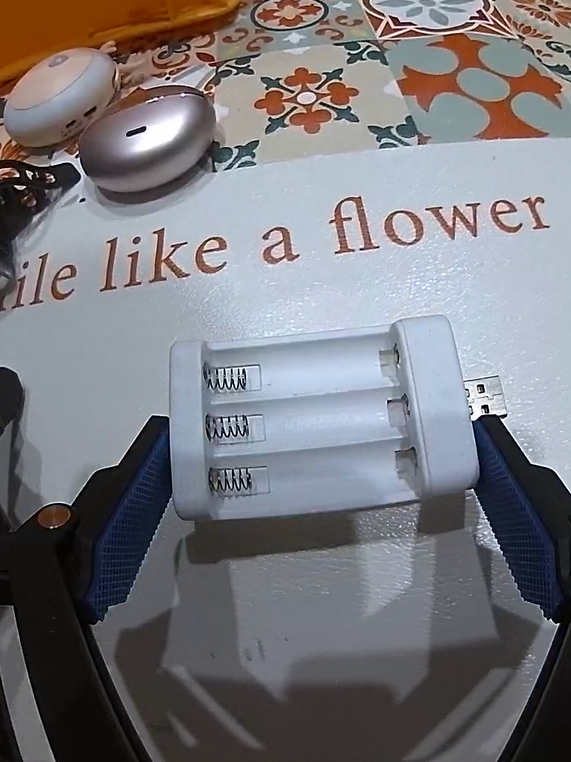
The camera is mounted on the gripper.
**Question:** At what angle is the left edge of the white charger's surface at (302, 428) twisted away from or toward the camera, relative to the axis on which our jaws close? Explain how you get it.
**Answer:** Normal (right, down, forward): x=-0.05, y=-0.31, z=-0.95
Line between the fingertips: x=1.00, y=0.01, z=-0.08
Result: 1 degree toward

